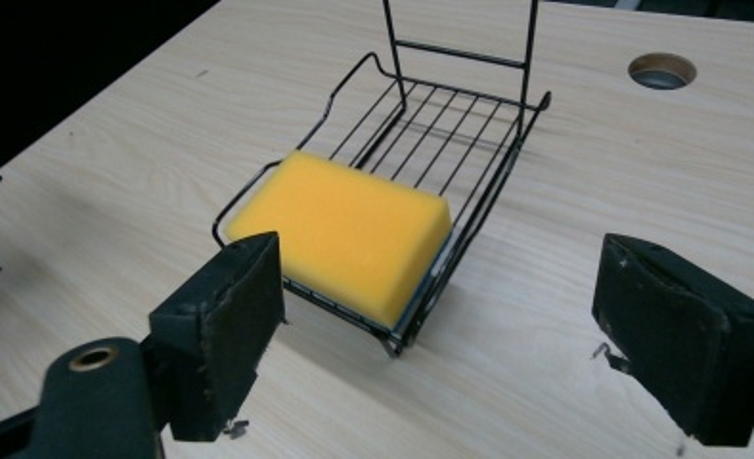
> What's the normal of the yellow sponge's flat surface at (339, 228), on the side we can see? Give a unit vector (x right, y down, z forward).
(-0.23, -0.52, -0.83)
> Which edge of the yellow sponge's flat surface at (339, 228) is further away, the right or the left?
the left edge
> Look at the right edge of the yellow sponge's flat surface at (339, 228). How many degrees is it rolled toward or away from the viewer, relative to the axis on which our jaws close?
toward the viewer by 11 degrees
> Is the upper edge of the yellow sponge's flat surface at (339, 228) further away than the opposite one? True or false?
true
